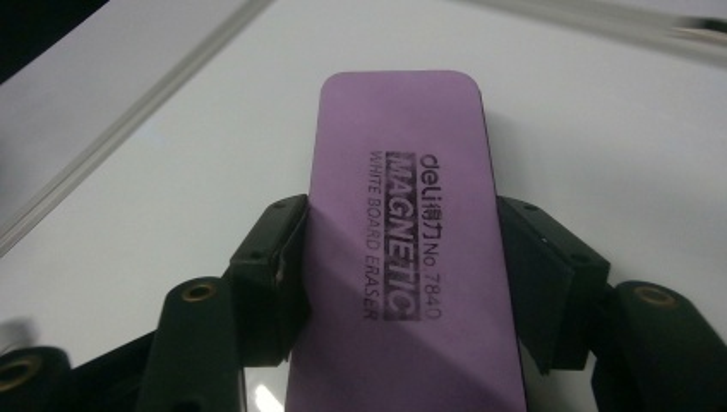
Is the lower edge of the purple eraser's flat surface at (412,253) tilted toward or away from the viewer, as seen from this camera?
toward
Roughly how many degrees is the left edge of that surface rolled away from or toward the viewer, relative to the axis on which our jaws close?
away by 3°
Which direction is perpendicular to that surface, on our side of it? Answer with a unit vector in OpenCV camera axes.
(-0.05, -0.42, -0.91)
